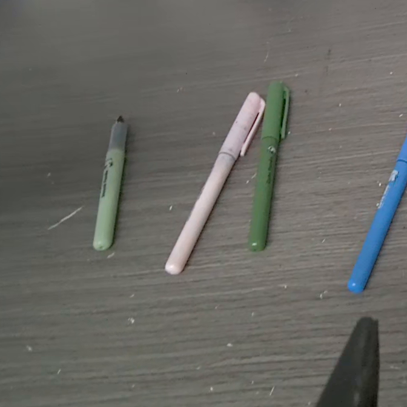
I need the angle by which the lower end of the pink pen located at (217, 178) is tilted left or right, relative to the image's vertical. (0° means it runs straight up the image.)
27° left
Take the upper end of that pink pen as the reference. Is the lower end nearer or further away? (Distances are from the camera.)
Nearer
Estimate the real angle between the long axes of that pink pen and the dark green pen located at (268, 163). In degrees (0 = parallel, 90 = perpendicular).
16°
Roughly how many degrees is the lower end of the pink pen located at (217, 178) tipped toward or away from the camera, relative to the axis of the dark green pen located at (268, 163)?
10° away from the camera
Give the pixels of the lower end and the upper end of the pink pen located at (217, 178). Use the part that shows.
(168, 273) and (260, 95)
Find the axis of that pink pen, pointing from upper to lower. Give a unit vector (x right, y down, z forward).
x=-0.39, y=0.86, z=-0.33
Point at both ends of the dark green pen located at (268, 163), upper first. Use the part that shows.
(281, 81) and (254, 251)
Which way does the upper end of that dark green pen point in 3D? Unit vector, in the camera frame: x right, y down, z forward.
x=0.17, y=-0.85, z=0.50
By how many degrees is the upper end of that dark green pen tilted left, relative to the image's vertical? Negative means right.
-9
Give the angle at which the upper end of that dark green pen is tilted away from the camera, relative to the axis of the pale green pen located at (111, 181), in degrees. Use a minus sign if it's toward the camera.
-5
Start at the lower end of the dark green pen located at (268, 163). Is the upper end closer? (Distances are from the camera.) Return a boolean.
False
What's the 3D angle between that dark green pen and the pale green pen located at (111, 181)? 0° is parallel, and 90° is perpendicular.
15°
